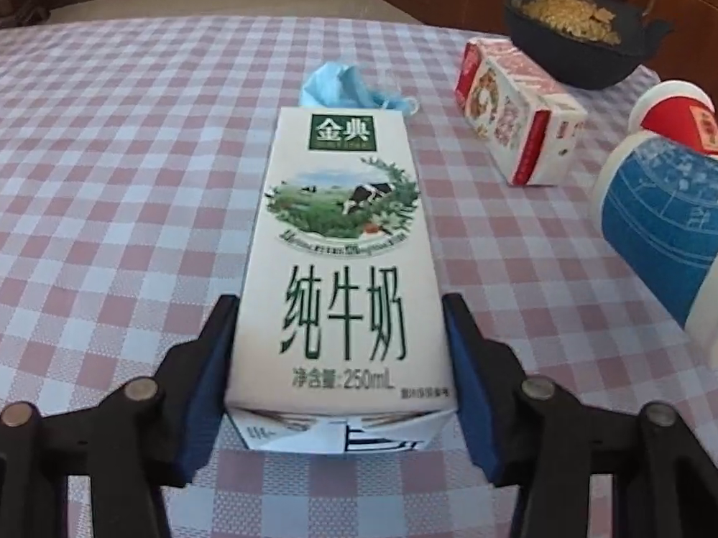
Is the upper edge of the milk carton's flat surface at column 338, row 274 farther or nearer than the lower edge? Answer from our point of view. Farther.
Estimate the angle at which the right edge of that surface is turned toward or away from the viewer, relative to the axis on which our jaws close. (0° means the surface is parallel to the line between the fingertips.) 3 degrees away from the viewer.
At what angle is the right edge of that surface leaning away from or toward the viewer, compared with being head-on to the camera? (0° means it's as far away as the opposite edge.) 5 degrees away from the viewer.
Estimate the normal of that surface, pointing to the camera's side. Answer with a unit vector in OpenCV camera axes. [0.10, -0.63, -0.77]
